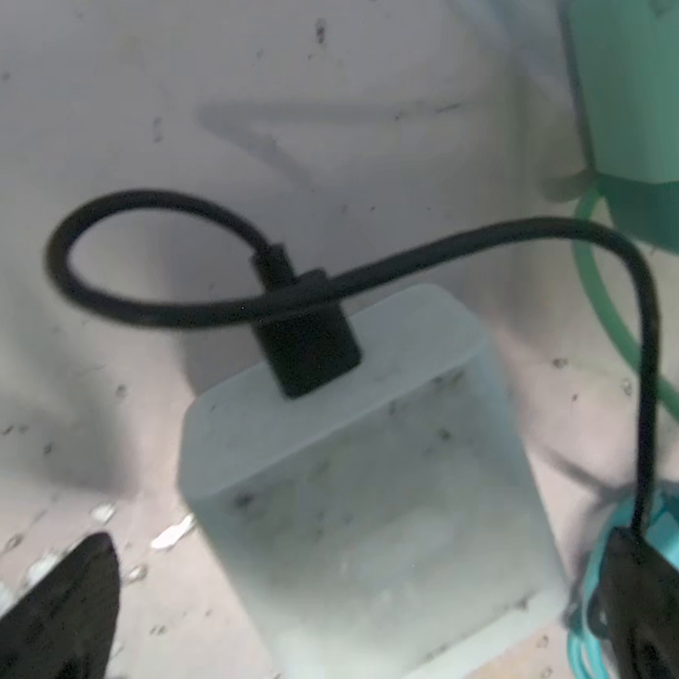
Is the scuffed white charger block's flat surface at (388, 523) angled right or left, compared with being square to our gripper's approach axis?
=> right
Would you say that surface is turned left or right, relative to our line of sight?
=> right
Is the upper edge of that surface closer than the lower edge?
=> yes
